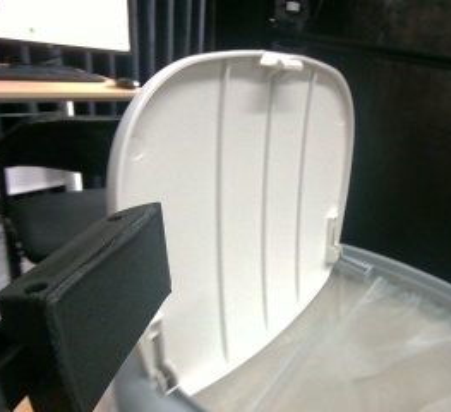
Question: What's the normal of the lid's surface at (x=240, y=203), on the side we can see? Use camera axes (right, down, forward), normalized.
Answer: x=0.72, y=0.24, z=-0.65

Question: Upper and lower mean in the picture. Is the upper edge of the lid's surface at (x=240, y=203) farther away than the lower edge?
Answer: Nope.

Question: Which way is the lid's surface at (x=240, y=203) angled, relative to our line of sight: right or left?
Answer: Right.

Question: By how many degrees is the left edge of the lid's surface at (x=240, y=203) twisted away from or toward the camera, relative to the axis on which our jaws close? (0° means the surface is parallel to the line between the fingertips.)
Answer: 58° toward.

